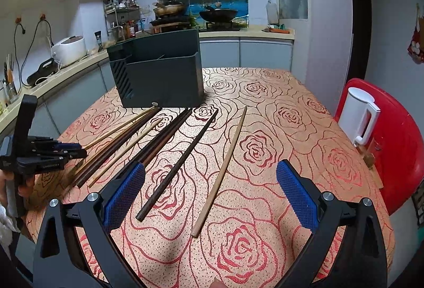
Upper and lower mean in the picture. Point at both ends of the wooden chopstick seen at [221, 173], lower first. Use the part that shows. [193, 237] and [246, 106]
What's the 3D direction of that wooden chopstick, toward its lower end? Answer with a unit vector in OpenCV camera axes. [-0.34, 0.64, -0.69]
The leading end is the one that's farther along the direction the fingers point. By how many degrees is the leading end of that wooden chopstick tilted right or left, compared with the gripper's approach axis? Right by 21°
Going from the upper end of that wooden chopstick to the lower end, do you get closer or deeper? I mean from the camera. Closer
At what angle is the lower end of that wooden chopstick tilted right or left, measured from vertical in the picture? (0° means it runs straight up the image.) Left by 22°
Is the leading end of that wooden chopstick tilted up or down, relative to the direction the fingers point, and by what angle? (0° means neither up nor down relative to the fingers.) Up by 19°
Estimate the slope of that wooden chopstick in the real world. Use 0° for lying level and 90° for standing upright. 1°
